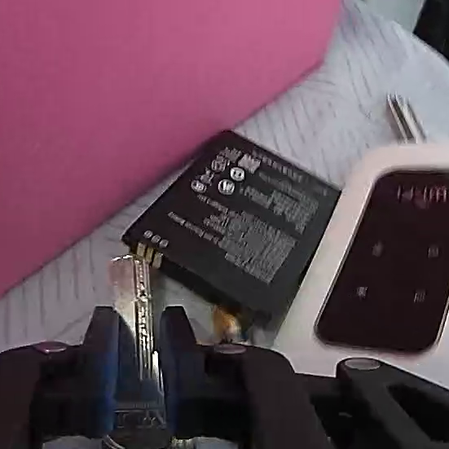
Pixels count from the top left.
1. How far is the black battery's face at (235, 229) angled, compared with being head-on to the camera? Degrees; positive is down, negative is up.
-37
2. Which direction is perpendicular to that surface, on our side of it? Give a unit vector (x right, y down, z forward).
[0.20, -0.59, -0.78]
